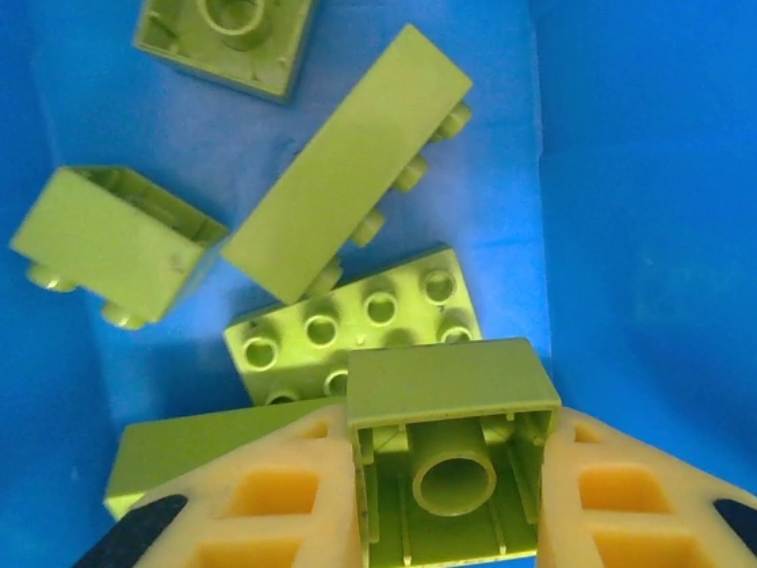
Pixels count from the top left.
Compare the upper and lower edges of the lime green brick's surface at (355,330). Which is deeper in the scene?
lower
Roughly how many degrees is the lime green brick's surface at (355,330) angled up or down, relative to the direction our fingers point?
17 degrees up
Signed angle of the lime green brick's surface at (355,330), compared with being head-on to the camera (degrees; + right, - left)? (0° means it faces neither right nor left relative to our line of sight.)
3
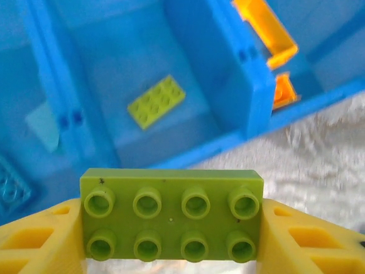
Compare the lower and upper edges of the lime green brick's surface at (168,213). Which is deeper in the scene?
lower
